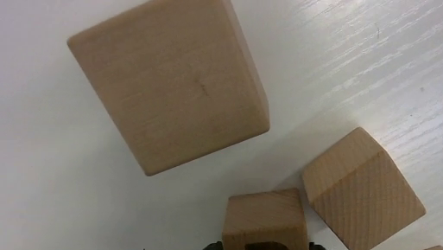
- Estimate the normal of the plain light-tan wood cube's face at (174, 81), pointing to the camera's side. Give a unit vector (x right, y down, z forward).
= [-0.10, 0.23, -0.97]
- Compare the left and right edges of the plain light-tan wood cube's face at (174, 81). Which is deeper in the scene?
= The left edge
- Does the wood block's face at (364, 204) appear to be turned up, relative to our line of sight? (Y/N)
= N
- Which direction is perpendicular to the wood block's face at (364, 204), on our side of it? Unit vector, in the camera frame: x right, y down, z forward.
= [-0.12, 0.22, -0.97]
